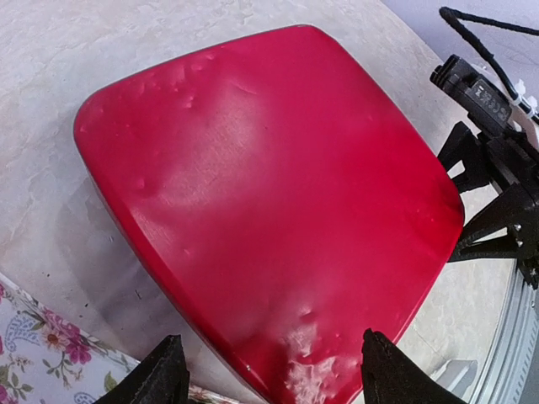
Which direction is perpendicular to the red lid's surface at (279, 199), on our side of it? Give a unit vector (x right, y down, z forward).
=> (0.35, -0.33, -0.88)
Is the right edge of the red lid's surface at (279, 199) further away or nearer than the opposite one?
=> further away
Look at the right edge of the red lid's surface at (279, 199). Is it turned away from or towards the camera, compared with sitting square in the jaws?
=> away
